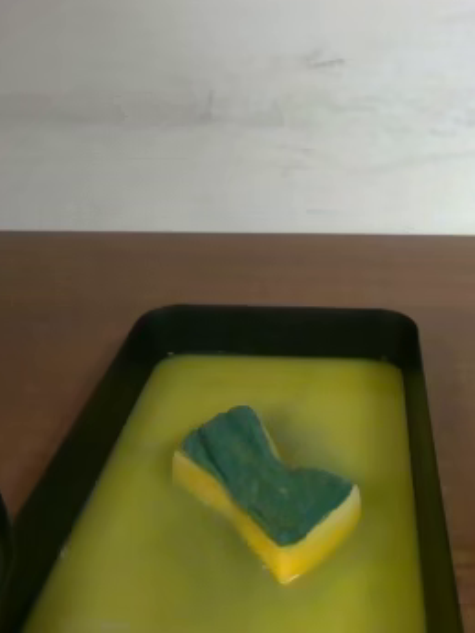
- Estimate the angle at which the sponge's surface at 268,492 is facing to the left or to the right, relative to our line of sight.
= 5 degrees left.
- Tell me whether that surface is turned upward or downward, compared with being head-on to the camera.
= Up.
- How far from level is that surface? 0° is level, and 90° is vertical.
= 3 degrees.
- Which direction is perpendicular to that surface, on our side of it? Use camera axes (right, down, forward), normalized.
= [-0.09, -0.83, -0.55]
